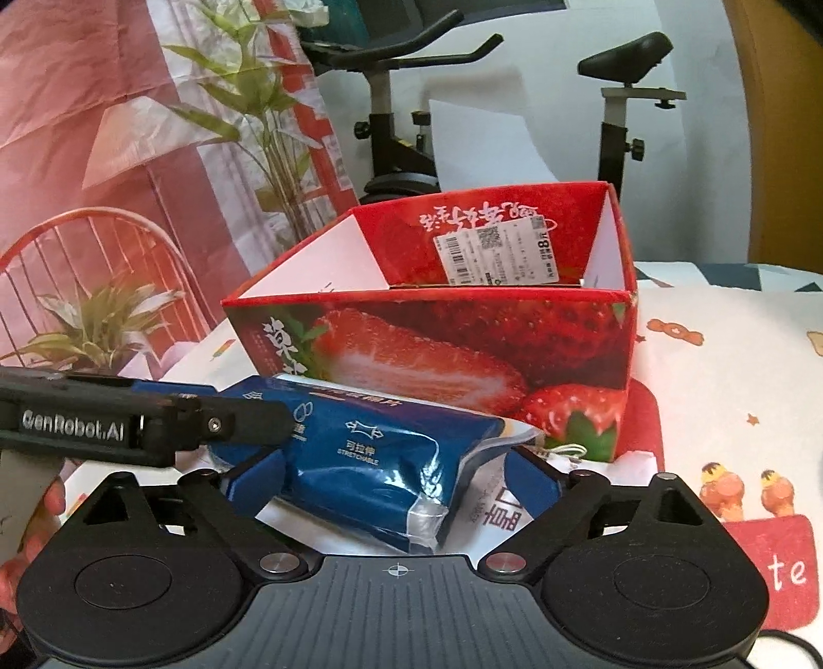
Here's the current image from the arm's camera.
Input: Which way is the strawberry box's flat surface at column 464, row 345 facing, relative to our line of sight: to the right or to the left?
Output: to the left
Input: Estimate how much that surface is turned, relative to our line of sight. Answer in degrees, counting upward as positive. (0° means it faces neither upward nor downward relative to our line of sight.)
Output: -38
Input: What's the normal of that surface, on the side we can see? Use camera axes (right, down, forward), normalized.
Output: x=-0.41, y=0.57, z=-0.71
